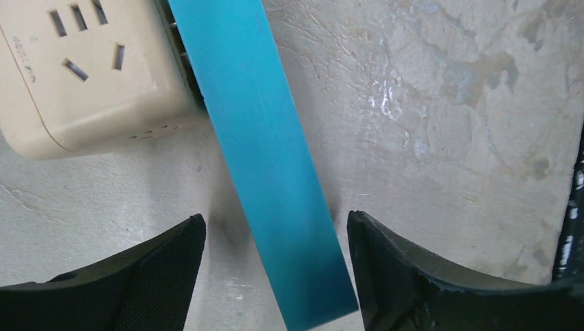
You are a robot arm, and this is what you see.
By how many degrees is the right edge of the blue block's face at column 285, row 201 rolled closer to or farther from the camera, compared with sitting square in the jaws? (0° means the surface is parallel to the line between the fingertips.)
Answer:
7 deg farther.
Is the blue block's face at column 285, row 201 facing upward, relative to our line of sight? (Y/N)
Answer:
N
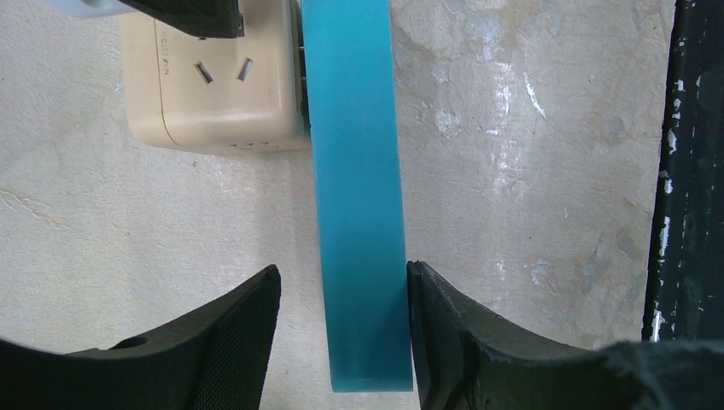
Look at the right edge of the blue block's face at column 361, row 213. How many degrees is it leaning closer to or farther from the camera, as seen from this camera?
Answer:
1 deg farther.
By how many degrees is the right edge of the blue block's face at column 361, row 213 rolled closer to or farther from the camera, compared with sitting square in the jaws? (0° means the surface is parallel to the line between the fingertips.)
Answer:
2 deg farther.
